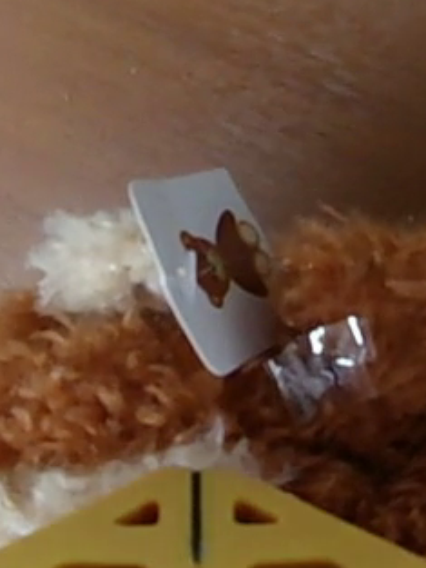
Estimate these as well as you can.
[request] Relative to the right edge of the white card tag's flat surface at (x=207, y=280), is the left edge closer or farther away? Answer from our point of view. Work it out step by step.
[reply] Normal (right, down, forward): [0.62, -0.48, -0.62]
Result: closer
